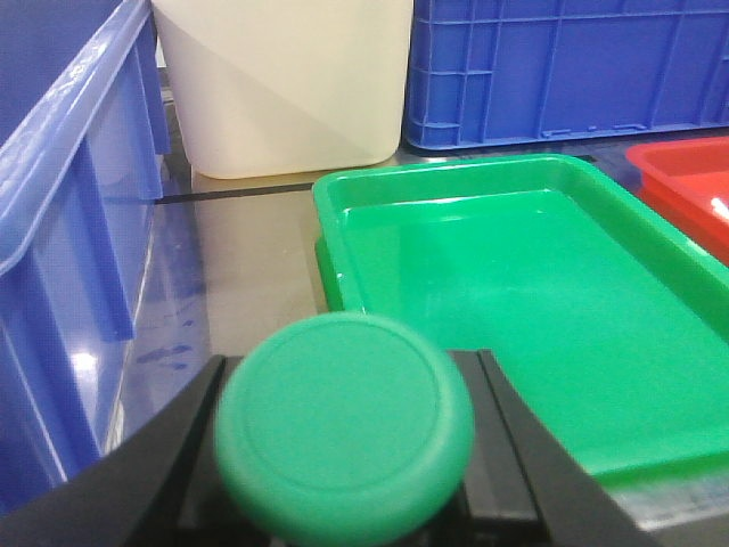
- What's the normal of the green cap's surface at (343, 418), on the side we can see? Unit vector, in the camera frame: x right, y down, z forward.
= (-0.05, -0.75, -0.66)
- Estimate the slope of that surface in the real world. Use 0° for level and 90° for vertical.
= 6°
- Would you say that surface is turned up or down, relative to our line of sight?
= up
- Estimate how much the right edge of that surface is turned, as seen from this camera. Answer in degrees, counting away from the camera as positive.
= -5
